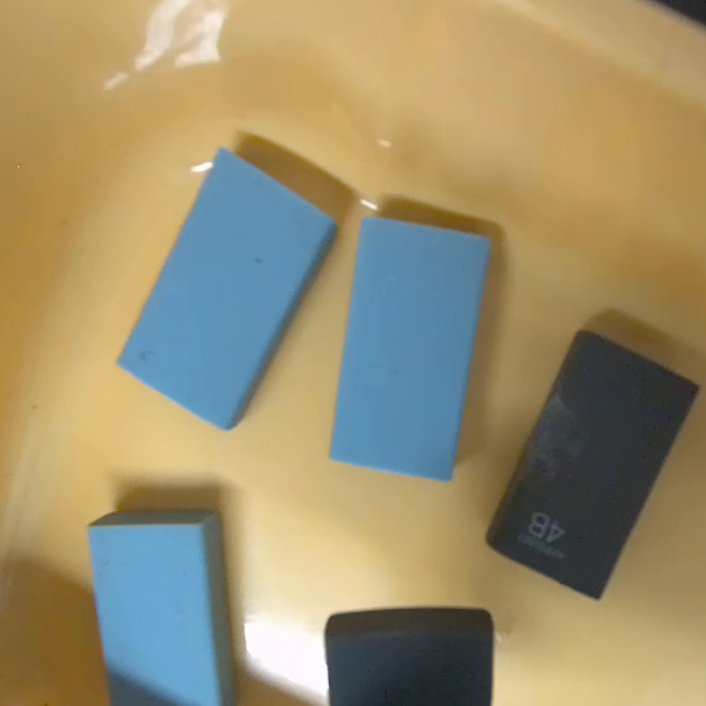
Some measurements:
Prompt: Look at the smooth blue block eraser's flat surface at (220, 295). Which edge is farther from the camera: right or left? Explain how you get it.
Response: Normal (right, down, forward): (-0.09, 0.06, -0.99)
Result: left

